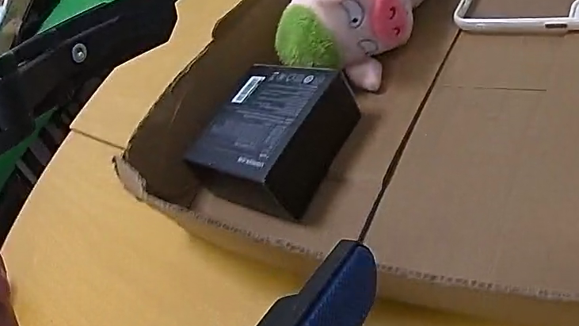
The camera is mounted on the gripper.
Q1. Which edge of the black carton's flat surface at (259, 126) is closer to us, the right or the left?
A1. the right edge

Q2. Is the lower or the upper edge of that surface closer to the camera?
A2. the lower edge

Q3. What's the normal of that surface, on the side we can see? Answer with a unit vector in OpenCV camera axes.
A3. [-0.48, -0.62, -0.62]

